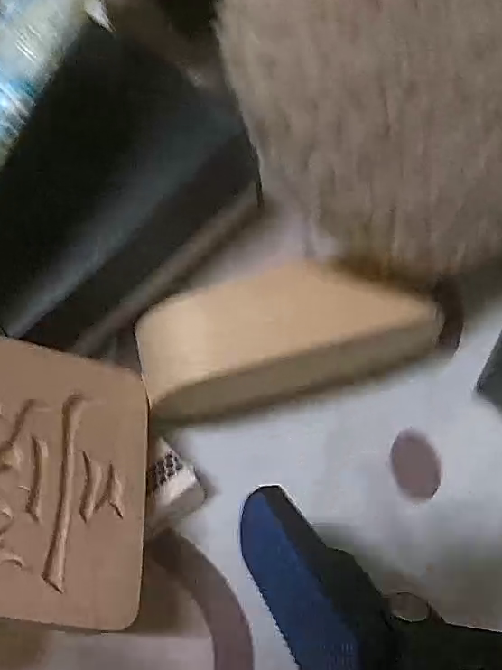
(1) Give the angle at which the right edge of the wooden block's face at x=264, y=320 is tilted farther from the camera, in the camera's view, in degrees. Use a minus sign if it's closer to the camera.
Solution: -1
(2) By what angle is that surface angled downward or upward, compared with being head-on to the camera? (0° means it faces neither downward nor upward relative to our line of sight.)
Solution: 19 degrees up
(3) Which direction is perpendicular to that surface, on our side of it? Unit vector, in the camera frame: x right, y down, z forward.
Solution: x=-0.04, y=-0.30, z=-0.95
